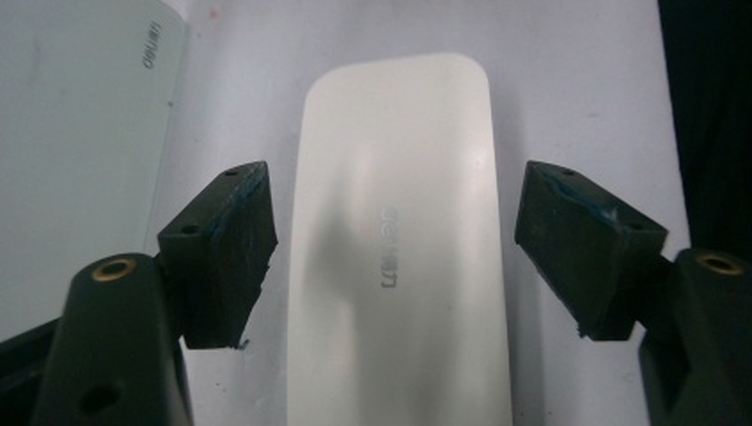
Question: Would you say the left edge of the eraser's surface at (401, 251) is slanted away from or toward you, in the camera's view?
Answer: away

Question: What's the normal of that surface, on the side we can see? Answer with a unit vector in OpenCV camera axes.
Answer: (-0.21, -0.22, -0.95)

